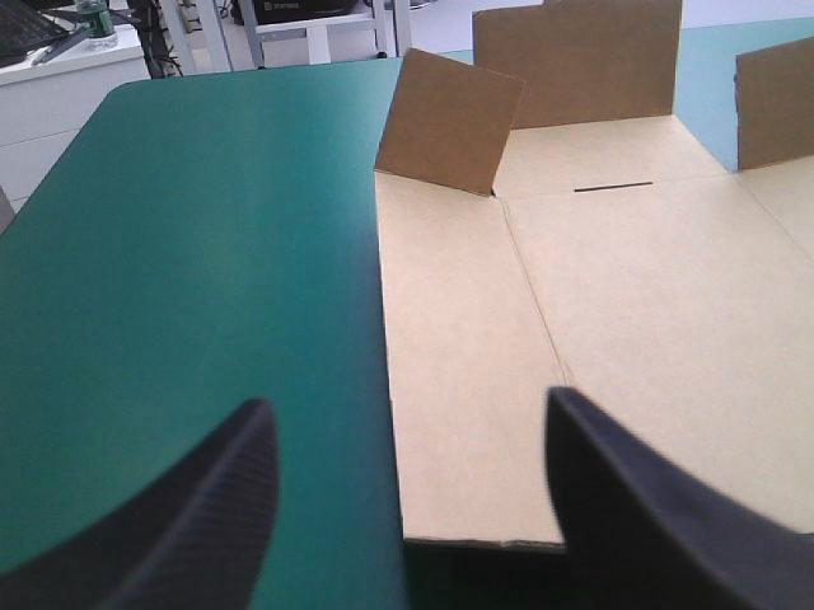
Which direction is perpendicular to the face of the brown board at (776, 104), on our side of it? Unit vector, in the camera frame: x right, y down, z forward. [0.15, 0.41, -0.90]
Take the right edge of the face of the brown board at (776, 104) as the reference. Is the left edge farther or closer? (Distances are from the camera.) Closer
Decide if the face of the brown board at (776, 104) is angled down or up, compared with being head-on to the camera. Down
